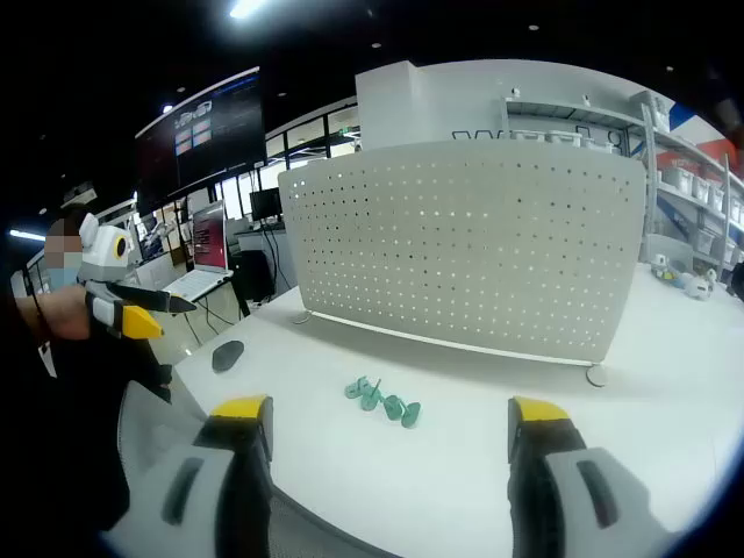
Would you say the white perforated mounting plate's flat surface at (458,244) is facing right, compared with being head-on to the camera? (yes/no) No.
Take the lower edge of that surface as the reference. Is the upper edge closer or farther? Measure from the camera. Closer.
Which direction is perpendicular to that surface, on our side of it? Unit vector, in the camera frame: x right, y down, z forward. x=-0.51, y=0.40, z=-0.76
